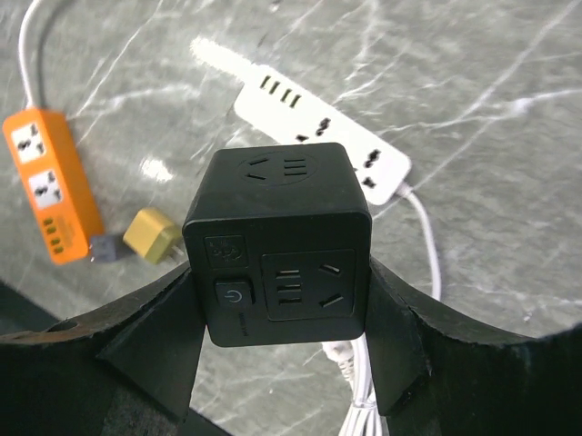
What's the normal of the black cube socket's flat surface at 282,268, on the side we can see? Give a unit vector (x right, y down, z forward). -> (0.01, 0.49, -0.87)
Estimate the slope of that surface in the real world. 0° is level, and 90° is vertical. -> 25°
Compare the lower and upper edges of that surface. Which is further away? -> lower
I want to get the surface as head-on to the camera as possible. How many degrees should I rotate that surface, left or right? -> turn it right by 1°
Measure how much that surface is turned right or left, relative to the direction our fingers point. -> right by 2°
